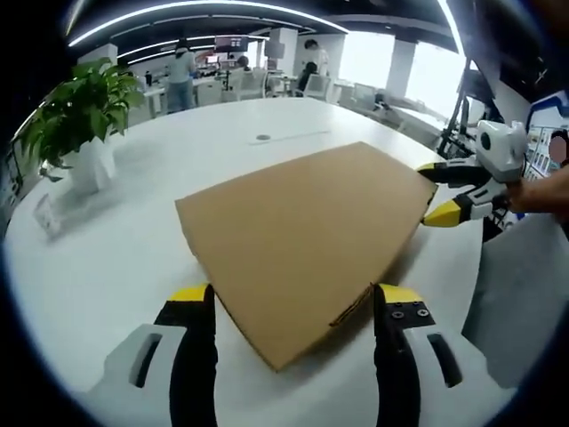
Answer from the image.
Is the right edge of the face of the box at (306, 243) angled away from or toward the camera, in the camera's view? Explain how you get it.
Normal (right, down, forward): x=0.08, y=-0.70, z=-0.71
Result: away
